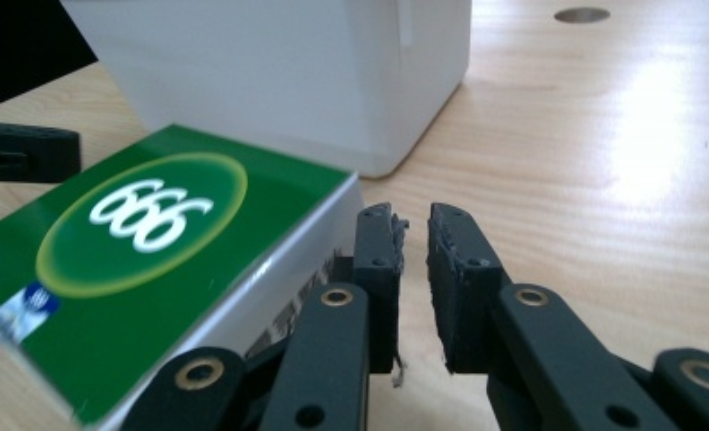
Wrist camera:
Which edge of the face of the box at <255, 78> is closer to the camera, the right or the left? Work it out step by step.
Normal (right, down, forward): [-0.47, 0.68, -0.56]
Result: right

